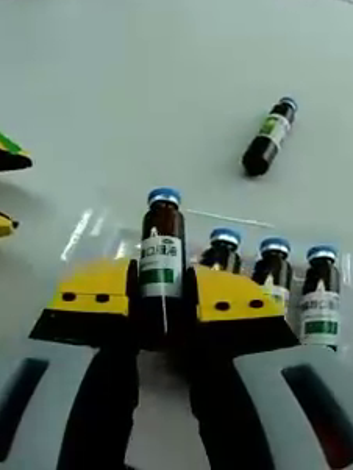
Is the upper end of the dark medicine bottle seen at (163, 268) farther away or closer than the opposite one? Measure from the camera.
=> Farther away.
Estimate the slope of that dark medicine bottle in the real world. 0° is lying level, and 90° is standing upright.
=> 5°.
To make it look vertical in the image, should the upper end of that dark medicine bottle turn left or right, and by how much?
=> Turn it 2° left.
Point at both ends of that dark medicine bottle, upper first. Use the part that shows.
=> (166, 188) and (160, 348)
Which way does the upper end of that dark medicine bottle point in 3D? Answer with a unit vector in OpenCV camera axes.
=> [0.01, -0.84, 0.55]
